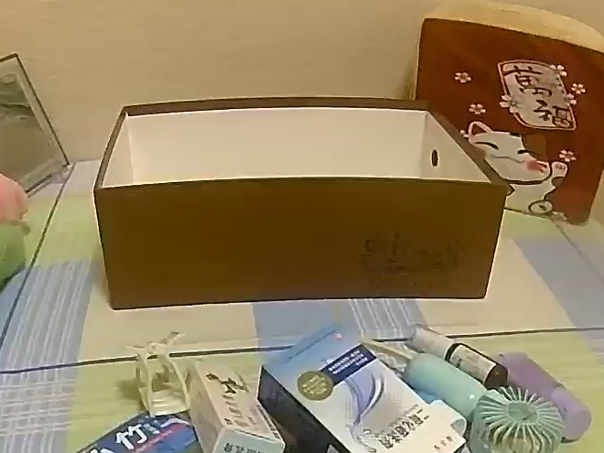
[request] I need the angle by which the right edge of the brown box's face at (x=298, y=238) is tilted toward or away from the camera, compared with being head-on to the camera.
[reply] 8 deg away from the camera
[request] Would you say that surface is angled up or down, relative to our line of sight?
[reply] down
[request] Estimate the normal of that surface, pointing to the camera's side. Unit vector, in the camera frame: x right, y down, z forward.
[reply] [0.12, 0.47, -0.87]
